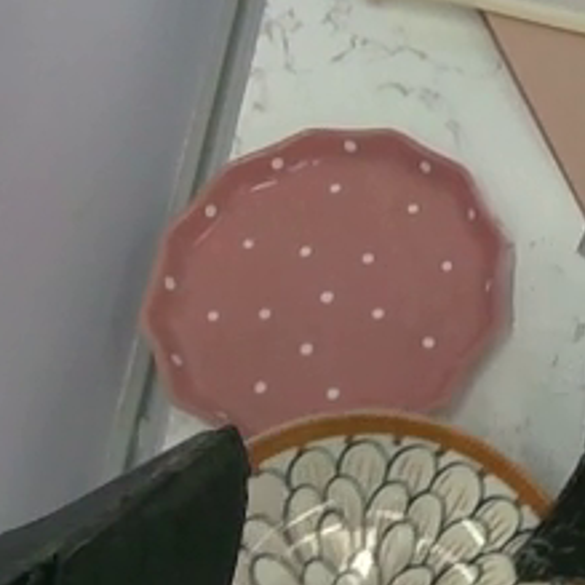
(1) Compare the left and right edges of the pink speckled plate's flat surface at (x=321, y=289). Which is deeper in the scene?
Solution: the left edge
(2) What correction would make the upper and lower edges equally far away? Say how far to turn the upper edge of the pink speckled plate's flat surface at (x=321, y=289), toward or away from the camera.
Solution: turn it toward the camera by 27°
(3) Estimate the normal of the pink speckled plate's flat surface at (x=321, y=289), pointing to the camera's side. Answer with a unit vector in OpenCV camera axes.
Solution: [-0.28, -0.44, -0.85]
